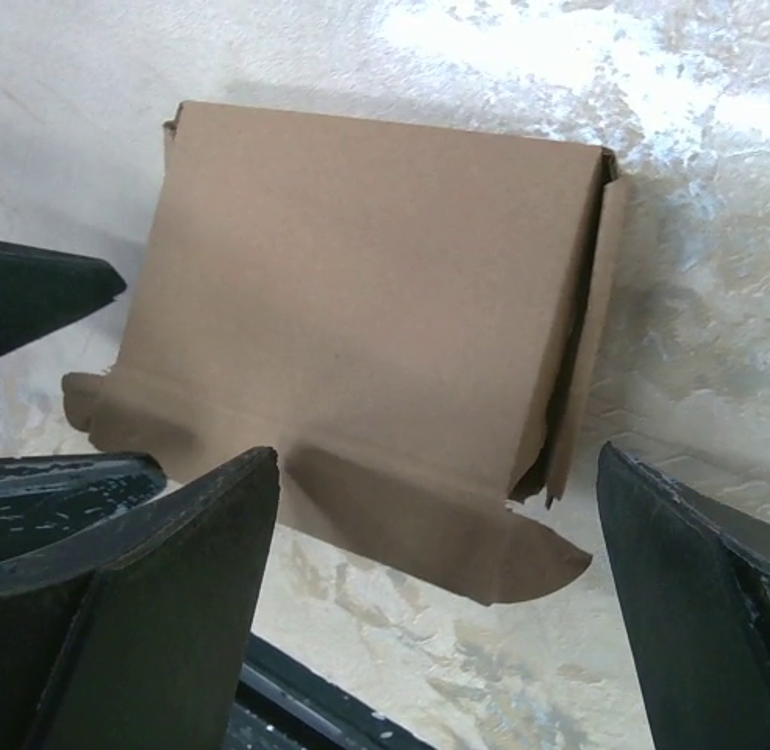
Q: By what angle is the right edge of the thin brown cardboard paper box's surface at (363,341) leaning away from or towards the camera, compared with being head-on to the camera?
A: 26° towards
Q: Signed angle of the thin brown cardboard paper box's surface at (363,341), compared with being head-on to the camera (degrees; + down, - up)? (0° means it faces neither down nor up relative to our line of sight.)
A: -8
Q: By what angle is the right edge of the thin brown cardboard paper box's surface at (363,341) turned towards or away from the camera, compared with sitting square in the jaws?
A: 19° towards
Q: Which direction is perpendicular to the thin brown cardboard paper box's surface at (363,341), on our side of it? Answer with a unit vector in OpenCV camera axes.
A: x=-0.41, y=-0.08, z=-0.91
